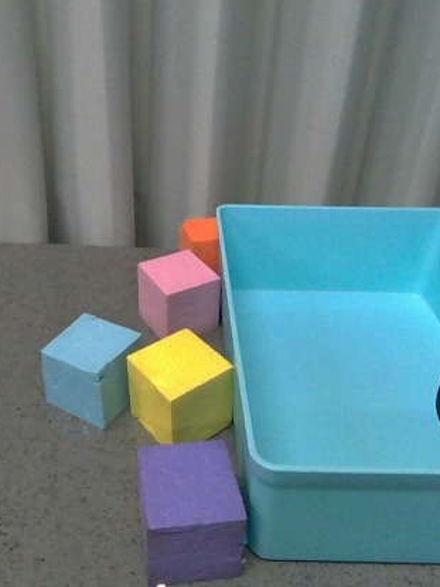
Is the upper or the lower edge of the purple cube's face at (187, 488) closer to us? the lower edge
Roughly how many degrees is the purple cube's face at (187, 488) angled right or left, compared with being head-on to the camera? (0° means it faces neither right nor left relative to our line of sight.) right by 3 degrees
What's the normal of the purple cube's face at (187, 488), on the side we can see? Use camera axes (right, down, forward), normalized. x=0.06, y=-0.83, z=-0.56
